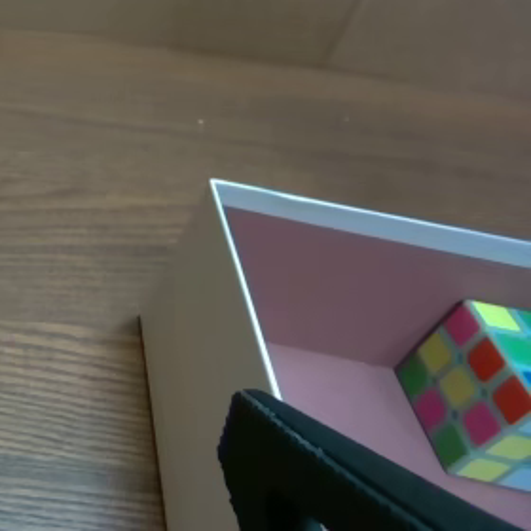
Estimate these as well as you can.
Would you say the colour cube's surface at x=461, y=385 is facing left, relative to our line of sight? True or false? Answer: True
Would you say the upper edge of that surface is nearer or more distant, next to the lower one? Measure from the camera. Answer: More distant
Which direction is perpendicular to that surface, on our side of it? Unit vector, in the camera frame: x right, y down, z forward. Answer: [-0.89, -0.15, -0.44]
